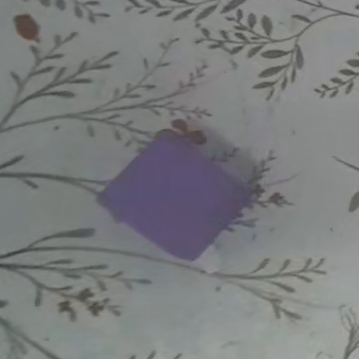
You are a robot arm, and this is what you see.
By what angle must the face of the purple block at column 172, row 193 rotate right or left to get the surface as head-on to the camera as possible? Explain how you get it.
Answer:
Normal (right, down, forward): (-0.44, -0.24, -0.87)
Result: Turn it right by 27°
